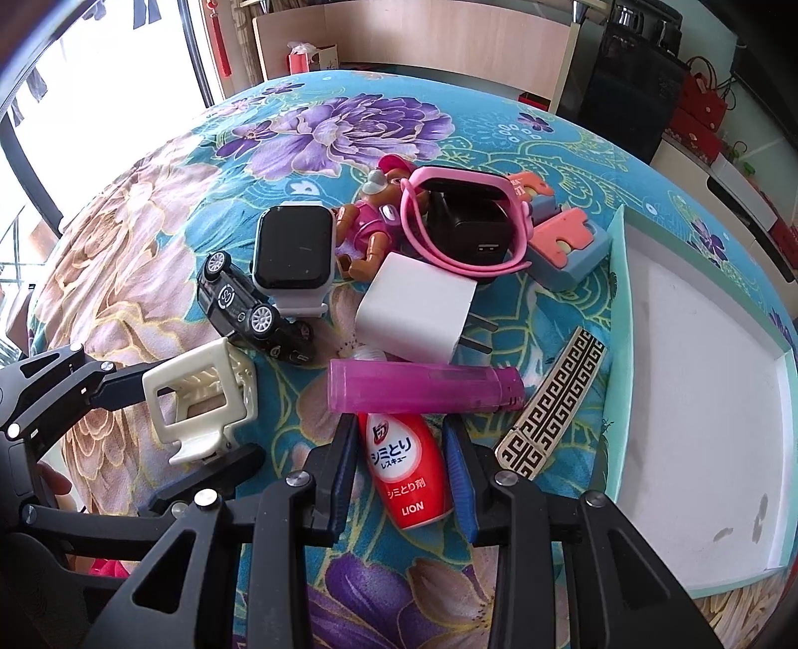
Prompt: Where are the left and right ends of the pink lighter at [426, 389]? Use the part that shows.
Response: [327, 385] and [526, 390]

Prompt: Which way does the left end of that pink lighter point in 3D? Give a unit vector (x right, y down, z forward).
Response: [-0.95, -0.10, -0.29]

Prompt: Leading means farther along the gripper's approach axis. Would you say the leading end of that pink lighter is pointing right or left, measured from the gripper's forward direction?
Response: right

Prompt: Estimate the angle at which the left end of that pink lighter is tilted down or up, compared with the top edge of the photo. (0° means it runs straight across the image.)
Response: up by 2 degrees

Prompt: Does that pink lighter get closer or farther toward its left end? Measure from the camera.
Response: closer

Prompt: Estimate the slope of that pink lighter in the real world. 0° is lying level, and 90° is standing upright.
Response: 17 degrees

